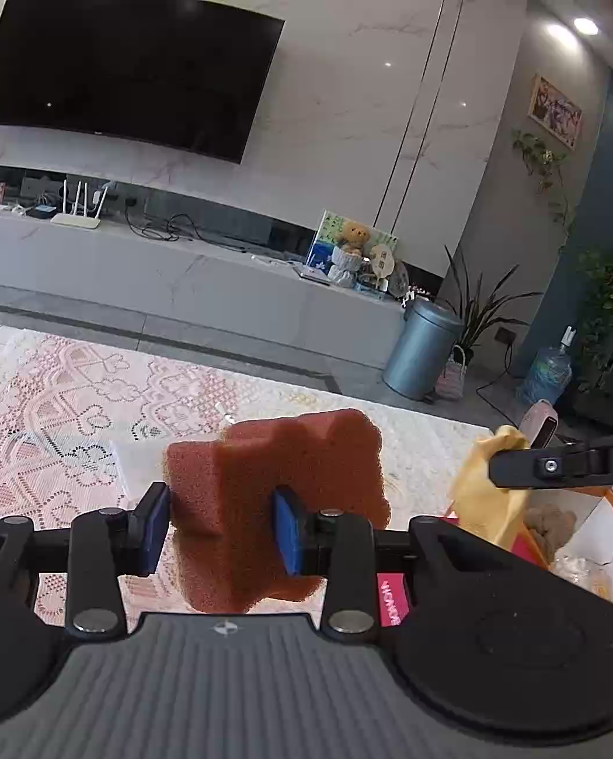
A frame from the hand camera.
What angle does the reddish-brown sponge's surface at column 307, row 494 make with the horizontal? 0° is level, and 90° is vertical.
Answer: 51 degrees
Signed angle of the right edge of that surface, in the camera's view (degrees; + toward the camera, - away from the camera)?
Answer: -49
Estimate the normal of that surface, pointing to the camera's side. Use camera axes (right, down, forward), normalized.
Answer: [0.75, -0.12, -0.65]
